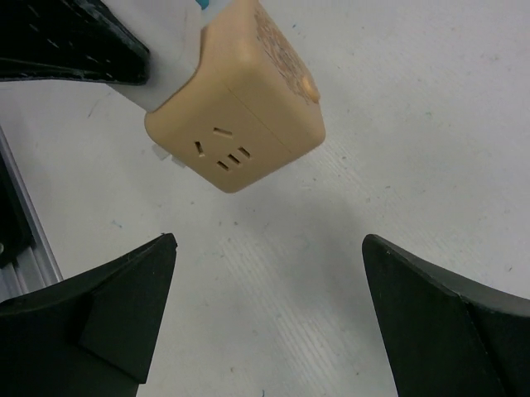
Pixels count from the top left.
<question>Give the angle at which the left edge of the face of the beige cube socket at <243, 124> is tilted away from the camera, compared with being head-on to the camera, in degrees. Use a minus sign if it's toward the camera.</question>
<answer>-1</answer>
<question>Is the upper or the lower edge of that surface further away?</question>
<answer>Lower.</answer>
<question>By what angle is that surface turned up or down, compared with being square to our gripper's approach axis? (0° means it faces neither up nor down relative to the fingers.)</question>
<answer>2 degrees up.</answer>
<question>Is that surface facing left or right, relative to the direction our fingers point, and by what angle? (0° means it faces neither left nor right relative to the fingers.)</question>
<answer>5 degrees right.</answer>
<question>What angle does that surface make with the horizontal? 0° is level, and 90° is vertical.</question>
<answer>64 degrees.</answer>
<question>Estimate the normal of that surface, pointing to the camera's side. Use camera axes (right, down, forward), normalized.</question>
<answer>x=0.07, y=0.73, z=-0.68</answer>
